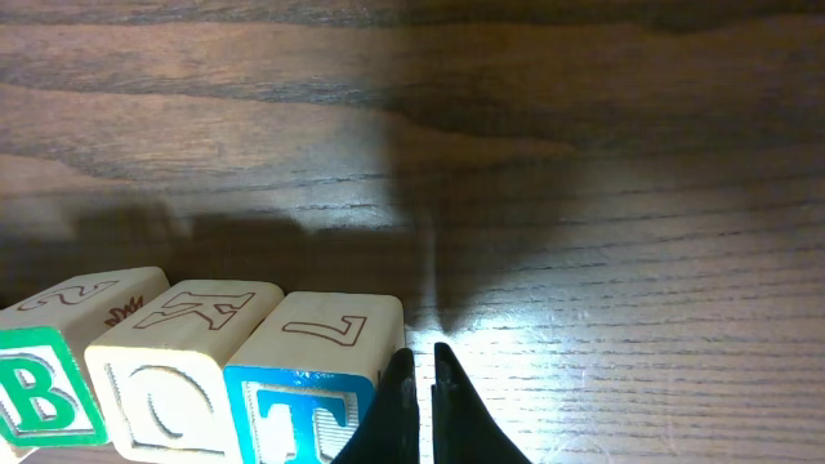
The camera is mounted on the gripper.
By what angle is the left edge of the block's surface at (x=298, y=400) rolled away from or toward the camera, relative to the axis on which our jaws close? Away by 5°
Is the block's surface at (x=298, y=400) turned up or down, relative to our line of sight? Down
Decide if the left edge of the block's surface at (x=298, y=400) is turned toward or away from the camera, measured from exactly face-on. Away
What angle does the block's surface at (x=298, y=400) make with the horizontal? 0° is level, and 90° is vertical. 4°
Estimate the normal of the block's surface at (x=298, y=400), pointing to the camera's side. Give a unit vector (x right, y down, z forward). (-0.09, 0.37, -0.92)
